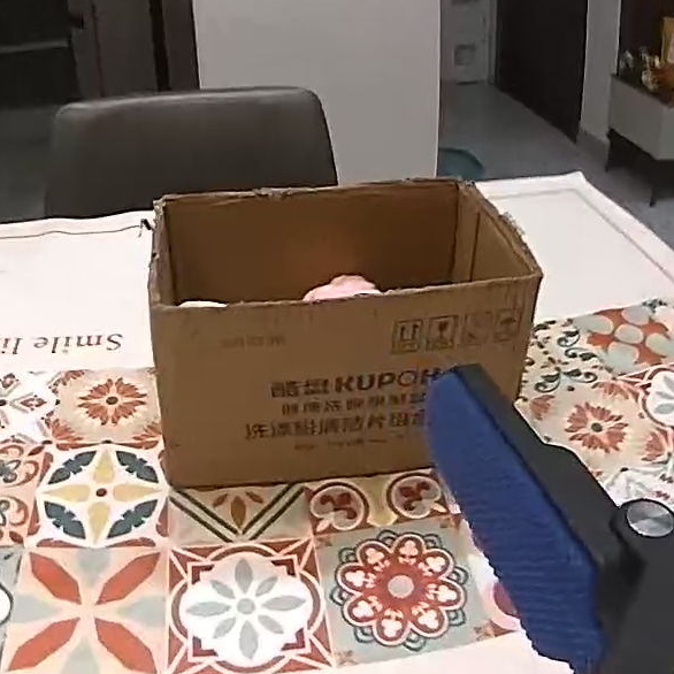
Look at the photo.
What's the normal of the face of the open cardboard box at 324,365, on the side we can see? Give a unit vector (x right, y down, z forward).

[0.16, 0.60, -0.78]

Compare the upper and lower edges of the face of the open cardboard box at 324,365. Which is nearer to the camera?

upper

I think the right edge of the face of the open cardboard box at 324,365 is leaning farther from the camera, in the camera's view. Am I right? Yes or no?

yes

